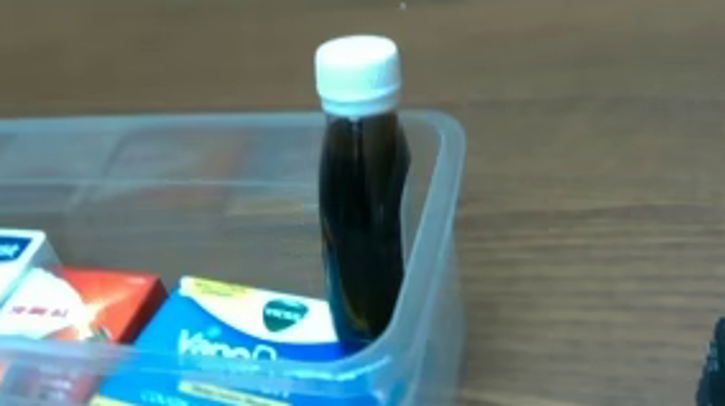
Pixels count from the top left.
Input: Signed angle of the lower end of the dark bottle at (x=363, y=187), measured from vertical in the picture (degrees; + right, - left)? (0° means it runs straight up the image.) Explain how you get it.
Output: Ends: lower (x=360, y=346); upper (x=365, y=37)
Result: -1
